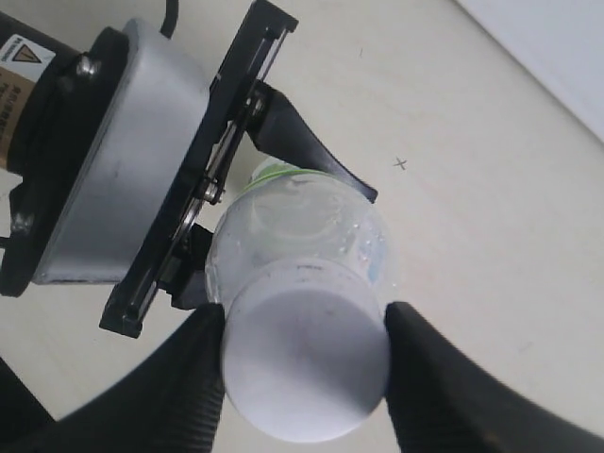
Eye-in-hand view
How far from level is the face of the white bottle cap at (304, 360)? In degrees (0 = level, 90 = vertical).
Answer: 6 degrees.
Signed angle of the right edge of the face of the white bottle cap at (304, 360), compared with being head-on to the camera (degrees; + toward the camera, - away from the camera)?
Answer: 0
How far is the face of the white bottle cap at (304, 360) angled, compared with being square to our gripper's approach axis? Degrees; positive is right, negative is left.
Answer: -2
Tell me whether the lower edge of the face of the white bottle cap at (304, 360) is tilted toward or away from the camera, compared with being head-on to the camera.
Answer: Away.
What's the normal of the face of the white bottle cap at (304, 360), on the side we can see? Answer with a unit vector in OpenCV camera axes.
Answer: x=-0.01, y=0.13, z=-0.99
